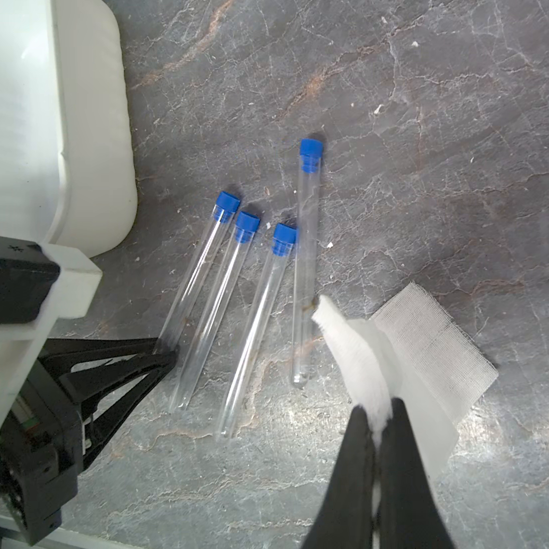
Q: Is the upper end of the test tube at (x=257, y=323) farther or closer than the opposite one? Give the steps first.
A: Ends: upper (x=287, y=225); lower (x=220, y=439)
Axis, lower to upper (right, down, forward): (0.29, -0.93, -0.23)
Result: Closer.
